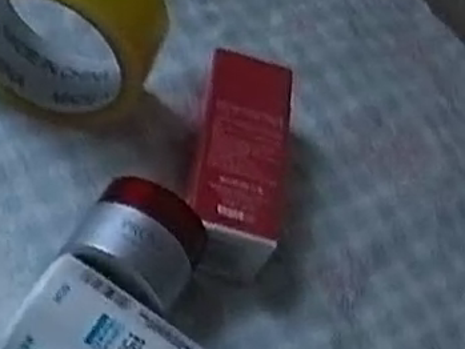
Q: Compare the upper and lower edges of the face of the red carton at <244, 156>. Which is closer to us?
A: Lower
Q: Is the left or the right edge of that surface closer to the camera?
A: Left
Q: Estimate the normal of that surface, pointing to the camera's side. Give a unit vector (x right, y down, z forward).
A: x=0.30, y=-0.52, z=-0.80
